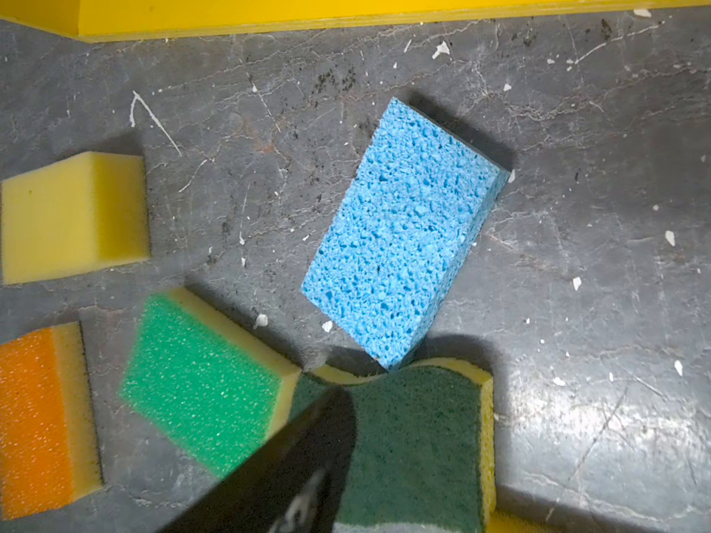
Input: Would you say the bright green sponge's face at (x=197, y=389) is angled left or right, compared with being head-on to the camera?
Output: Left.
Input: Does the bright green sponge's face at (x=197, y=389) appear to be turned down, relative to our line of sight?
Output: Yep.
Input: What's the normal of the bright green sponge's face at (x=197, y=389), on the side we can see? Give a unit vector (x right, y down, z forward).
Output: x=-0.63, y=0.12, z=-0.76
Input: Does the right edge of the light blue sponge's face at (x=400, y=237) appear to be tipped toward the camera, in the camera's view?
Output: Yep.
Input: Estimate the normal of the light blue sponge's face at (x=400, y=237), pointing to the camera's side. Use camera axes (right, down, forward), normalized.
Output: x=-0.65, y=0.13, z=-0.75
